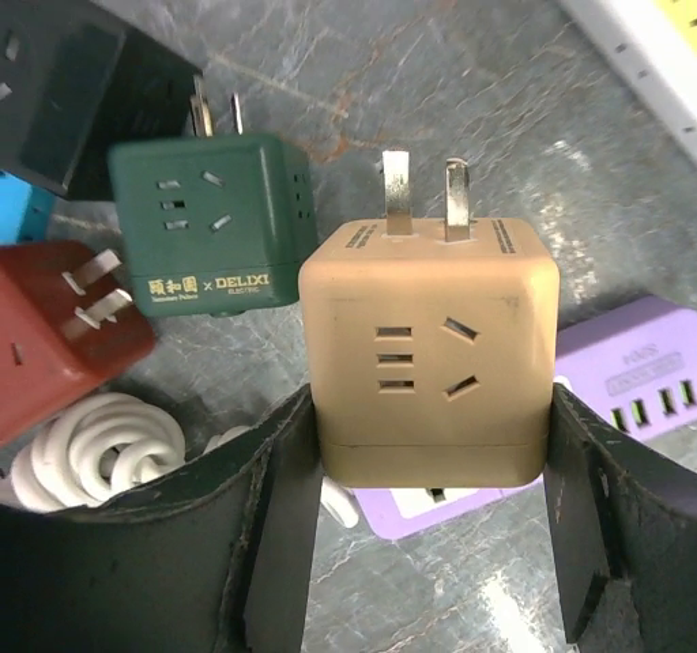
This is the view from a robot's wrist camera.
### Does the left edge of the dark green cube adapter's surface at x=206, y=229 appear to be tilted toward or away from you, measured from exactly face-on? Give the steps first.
Normal (right, down, forward): (-0.11, 0.20, -0.97)
Result: Away

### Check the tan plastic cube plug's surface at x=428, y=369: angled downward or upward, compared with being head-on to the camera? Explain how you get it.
Normal (right, down, forward): (-0.16, 0.36, -0.92)
Result: Down

